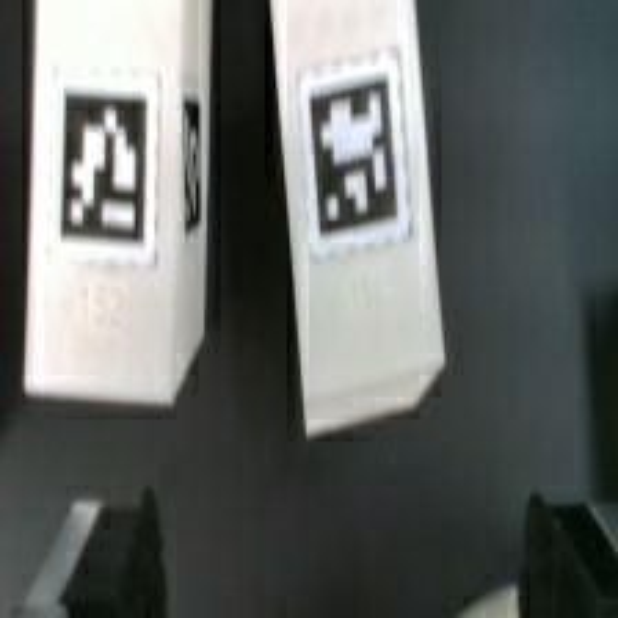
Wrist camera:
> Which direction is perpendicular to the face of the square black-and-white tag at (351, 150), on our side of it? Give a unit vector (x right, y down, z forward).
[0.01, -0.03, -1.00]
